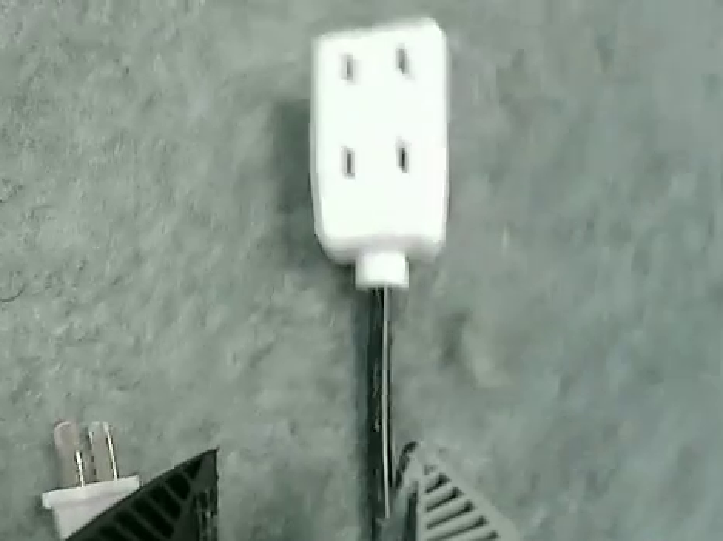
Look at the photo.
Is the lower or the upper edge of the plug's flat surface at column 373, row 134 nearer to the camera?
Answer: Lower
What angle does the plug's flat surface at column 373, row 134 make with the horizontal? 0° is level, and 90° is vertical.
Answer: 1°
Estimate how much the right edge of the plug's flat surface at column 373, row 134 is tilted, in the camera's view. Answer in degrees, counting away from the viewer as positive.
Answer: -8
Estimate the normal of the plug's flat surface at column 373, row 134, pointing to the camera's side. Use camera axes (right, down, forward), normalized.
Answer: (-0.13, -0.28, -0.95)
